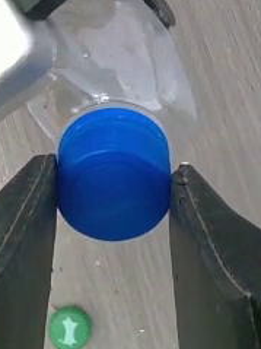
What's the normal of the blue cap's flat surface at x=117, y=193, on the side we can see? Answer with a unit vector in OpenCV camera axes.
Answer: [0.06, 0.55, -0.83]
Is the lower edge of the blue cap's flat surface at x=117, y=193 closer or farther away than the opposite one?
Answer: Farther away
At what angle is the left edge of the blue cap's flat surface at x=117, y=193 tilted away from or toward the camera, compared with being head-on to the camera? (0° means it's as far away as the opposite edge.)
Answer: Toward by 3°
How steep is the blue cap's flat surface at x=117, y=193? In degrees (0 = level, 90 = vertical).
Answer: 36°
